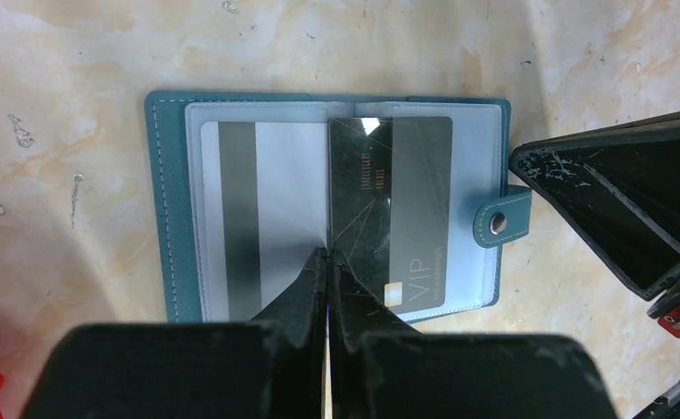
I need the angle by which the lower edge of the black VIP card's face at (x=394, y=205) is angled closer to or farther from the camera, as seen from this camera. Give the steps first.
Normal (right, down, forward): [0.36, 0.16, -0.92]
Result: 10° farther from the camera
